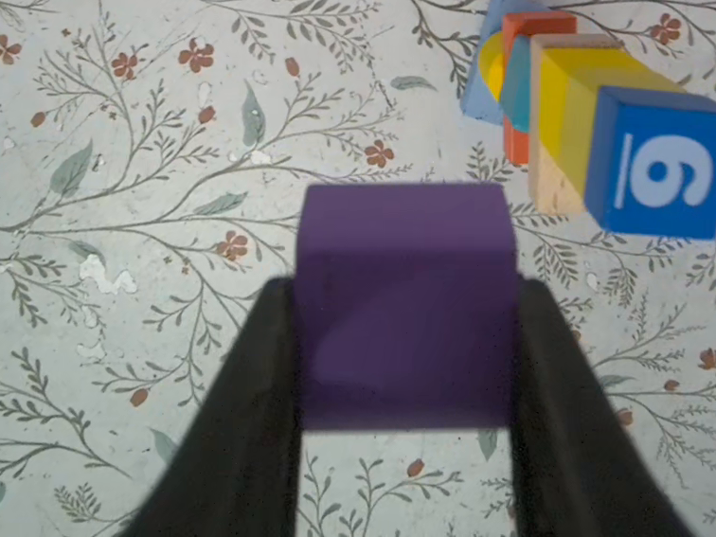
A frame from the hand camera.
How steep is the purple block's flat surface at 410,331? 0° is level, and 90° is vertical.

4°

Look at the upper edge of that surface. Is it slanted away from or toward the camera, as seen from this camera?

toward

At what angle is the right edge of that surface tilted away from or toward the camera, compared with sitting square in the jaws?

away by 1°

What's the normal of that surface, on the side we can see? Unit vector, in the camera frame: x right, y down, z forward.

x=-0.05, y=0.46, z=-0.88

